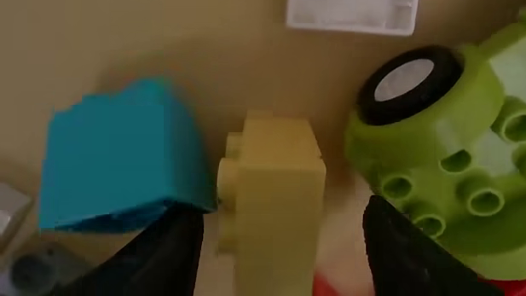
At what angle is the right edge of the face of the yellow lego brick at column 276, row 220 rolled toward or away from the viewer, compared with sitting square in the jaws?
Away by 2°

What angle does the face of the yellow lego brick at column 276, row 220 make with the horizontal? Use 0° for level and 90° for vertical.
0°

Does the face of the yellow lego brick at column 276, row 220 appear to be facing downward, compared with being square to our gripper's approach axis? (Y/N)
N

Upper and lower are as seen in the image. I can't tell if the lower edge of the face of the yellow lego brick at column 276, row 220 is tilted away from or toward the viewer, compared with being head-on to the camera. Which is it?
Away

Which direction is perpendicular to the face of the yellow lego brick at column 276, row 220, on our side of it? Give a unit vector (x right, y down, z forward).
[-0.01, 0.43, -0.90]

